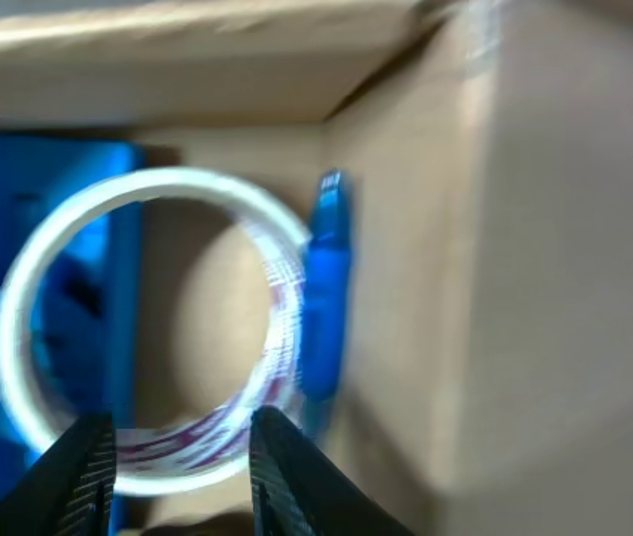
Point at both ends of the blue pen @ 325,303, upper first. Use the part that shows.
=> 335,170 and 314,438
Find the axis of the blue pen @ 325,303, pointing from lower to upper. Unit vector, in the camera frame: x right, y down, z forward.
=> [0.06, -0.91, -0.41]
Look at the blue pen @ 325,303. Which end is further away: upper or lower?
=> The lower end
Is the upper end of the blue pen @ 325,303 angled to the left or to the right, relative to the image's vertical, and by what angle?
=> To the right by 4°
